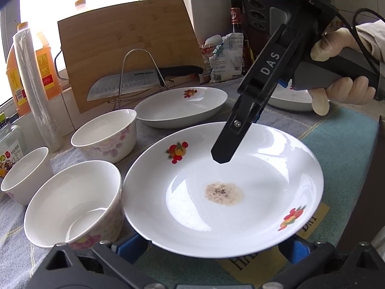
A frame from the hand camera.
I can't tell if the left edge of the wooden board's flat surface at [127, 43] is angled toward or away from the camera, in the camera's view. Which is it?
Toward.
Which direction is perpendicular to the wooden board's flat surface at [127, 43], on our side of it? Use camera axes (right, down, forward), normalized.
[0.52, 0.05, -0.85]
